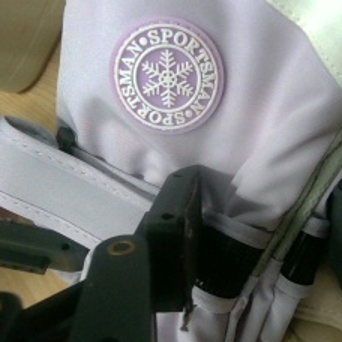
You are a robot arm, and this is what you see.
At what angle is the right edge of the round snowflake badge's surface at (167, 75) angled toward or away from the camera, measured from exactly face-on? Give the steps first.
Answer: Normal (right, down, forward): (-0.34, 0.31, -0.89)
Result: 21° toward
